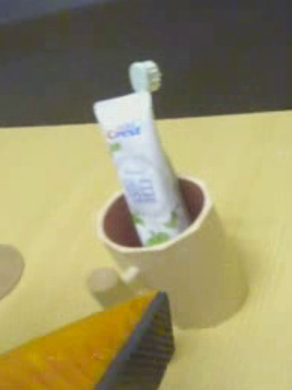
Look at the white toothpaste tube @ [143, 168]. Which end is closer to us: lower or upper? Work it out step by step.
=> Ends: upper [120, 94]; lower [168, 241]
Axis, lower to upper (right, down, forward): (-0.28, -0.92, -0.29)
Result: Upper.
